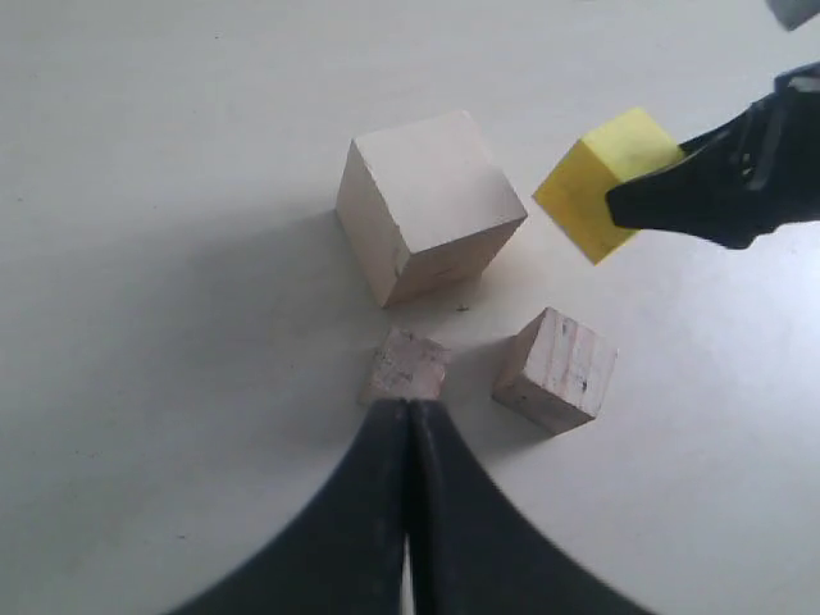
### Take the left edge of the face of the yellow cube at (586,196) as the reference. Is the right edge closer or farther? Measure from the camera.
Closer.

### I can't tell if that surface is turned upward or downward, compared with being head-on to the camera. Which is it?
Down.

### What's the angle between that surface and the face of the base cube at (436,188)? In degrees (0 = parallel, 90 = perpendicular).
88 deg.

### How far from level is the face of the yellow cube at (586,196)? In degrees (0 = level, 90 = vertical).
88 deg.

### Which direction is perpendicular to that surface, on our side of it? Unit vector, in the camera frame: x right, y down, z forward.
[-0.73, 0.51, -0.46]

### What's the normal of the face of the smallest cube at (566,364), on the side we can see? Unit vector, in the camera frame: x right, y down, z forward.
[0.25, -0.39, -0.88]

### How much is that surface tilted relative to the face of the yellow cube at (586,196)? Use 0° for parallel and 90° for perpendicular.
89 deg.

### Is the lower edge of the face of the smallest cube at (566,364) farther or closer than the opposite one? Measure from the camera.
Closer.

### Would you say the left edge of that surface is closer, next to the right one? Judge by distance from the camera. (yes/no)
Yes.

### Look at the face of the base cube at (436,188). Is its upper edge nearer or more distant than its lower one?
More distant.

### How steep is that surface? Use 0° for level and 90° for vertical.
1 deg.

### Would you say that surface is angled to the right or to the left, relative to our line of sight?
Right.

